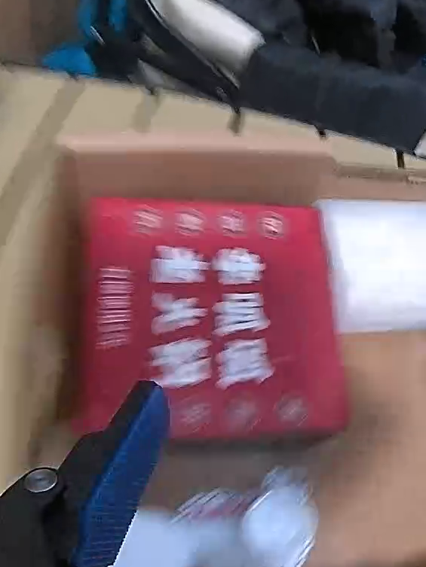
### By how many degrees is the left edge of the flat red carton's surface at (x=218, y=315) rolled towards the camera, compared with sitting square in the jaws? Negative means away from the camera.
16

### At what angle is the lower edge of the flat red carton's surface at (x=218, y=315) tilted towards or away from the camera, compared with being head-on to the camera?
towards the camera by 20 deg

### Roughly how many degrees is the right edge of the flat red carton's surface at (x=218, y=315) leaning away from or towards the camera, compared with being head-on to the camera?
away from the camera by 7 deg

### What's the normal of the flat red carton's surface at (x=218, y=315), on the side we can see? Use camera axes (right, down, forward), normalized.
x=0.11, y=-0.41, z=-0.91

